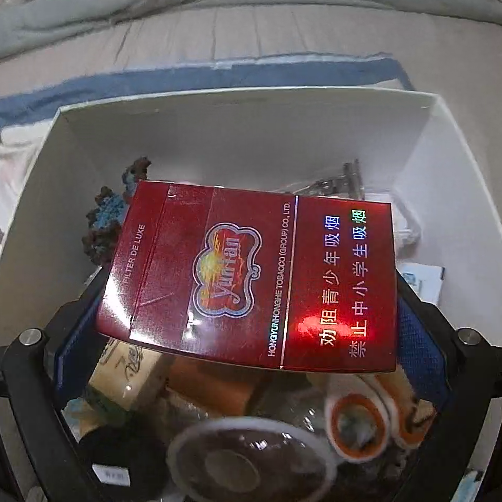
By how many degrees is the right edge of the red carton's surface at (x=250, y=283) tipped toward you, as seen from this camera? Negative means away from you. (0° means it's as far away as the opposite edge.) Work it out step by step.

Normal (right, down, forward): (-0.04, -0.37, -0.93)
Result: 3

